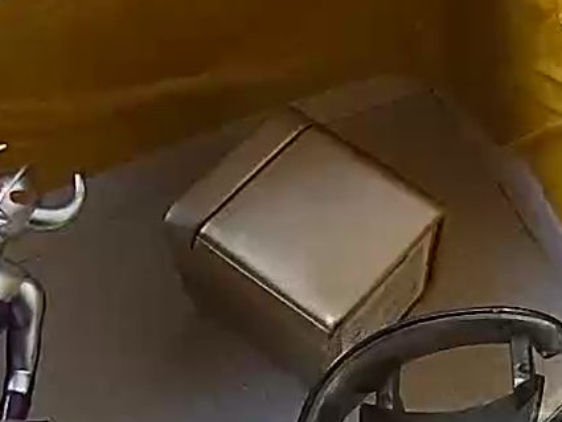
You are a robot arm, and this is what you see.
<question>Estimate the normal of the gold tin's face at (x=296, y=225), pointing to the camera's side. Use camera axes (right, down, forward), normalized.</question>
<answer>[-0.09, -0.52, -0.85]</answer>
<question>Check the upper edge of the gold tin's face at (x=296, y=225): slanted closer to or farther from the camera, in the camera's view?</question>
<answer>Farther from the camera</answer>
